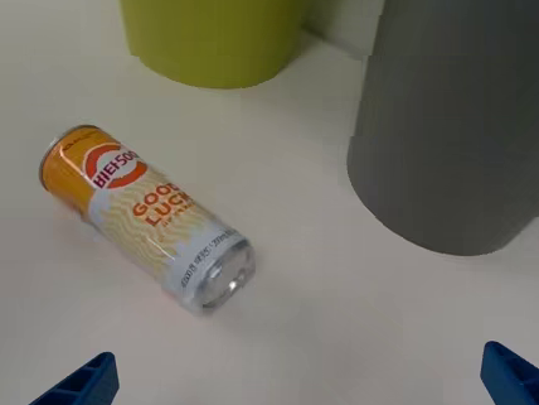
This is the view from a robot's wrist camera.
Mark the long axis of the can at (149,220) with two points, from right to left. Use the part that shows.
(234,294) and (56,140)

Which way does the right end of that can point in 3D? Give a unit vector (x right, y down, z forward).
(0.75, 0.59, -0.30)

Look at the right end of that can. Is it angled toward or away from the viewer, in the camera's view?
Toward the viewer

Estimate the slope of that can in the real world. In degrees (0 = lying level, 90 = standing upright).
2°

